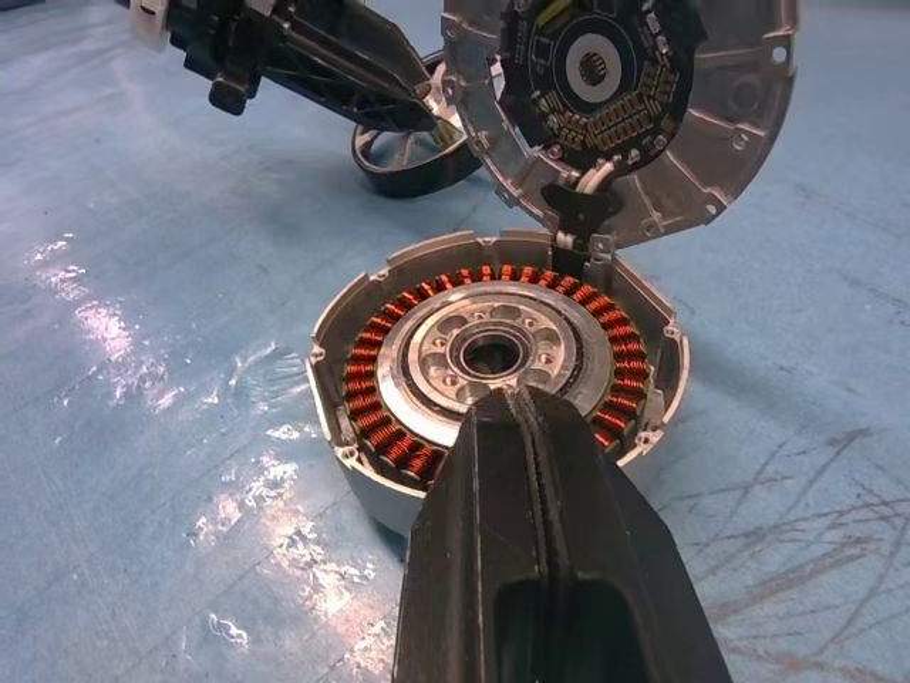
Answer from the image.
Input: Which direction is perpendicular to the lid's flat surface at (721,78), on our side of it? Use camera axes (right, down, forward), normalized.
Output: x=-0.74, y=0.46, z=-0.48
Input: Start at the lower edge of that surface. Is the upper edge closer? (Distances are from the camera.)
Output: yep
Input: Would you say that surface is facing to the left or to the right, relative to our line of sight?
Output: left
